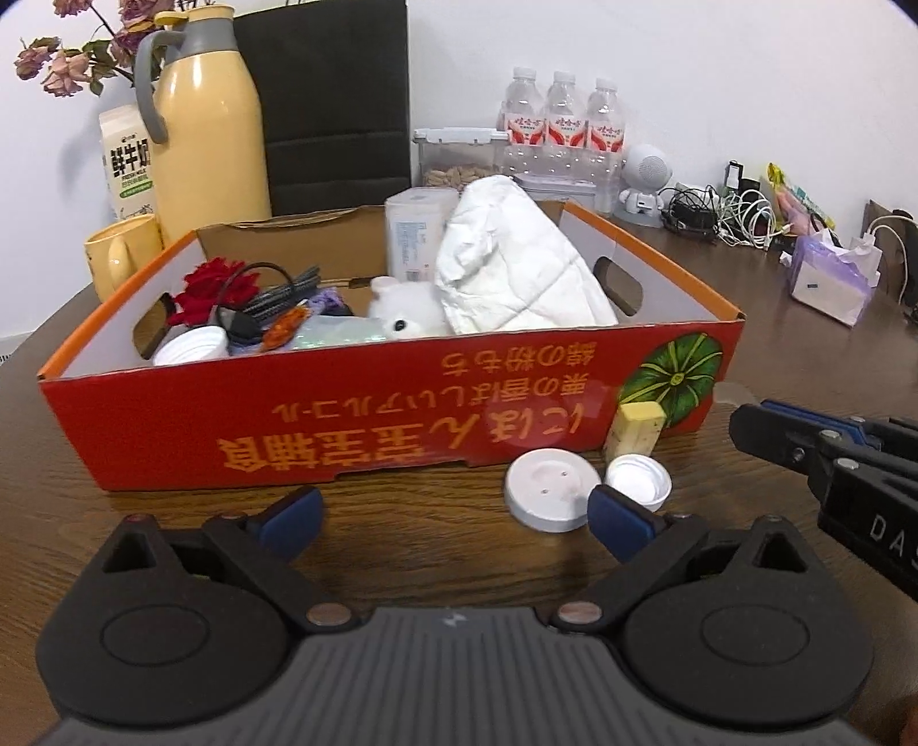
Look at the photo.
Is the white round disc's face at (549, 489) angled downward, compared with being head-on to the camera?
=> No
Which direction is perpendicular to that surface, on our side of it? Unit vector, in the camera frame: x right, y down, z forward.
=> (0.03, -0.80, -0.60)
